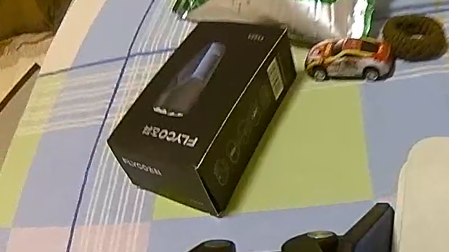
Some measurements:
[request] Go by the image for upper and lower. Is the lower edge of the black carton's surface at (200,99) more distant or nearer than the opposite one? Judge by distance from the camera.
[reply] nearer
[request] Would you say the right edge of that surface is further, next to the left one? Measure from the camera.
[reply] no
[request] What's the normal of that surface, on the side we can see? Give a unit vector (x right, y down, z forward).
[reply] x=-0.31, y=-0.66, z=-0.68
